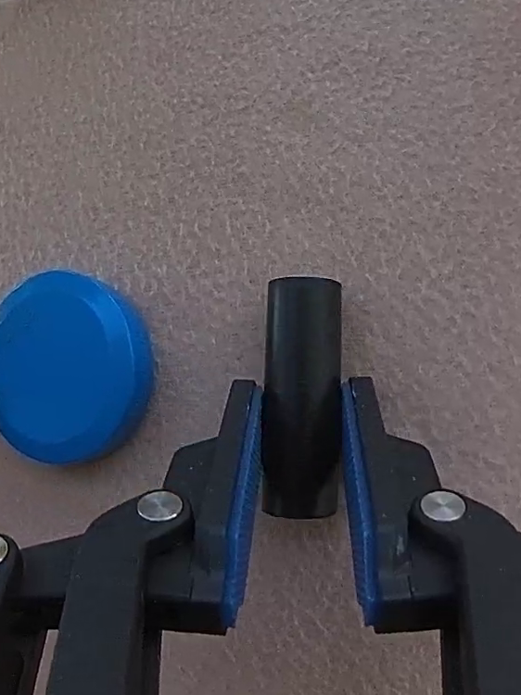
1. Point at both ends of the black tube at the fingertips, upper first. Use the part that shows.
x=299, y=276 and x=304, y=519
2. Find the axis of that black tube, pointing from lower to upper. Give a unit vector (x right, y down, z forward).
[-0.01, -1.00, 0.02]
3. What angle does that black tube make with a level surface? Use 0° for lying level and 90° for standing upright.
5 degrees
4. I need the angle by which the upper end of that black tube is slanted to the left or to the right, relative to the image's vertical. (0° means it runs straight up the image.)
1 degree to the left
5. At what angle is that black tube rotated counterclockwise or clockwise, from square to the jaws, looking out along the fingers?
1 degree counterclockwise
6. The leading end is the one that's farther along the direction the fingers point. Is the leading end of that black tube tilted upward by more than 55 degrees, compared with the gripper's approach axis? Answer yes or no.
yes
